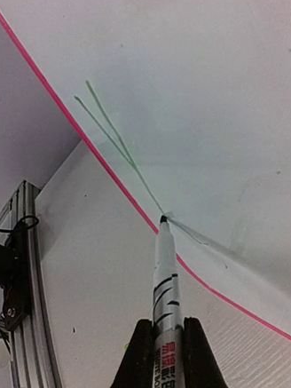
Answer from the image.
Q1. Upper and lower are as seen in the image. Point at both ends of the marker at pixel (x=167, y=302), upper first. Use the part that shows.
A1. (x=164, y=216) and (x=169, y=387)

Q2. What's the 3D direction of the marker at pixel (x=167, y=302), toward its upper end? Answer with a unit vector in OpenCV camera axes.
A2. (0.05, -0.43, 0.90)

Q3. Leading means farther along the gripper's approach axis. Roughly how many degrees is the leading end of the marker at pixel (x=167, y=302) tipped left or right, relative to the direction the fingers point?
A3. Left by 1 deg

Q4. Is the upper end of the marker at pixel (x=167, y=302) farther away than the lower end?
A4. Yep

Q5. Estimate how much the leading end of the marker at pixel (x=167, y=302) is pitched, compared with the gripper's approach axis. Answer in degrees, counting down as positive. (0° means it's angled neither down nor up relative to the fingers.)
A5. 4

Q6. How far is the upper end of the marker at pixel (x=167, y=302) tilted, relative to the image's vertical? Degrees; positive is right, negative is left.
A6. -2

